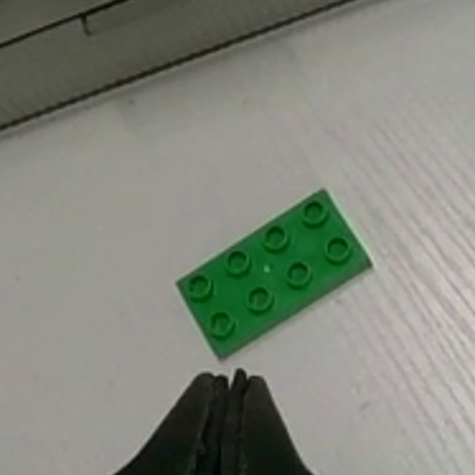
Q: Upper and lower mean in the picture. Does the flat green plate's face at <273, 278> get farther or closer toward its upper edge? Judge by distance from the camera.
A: Farther
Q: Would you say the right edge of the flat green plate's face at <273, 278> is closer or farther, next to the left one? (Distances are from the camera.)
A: Closer
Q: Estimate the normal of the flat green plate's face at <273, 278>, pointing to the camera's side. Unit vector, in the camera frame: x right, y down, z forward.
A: (-0.29, -0.26, -0.92)
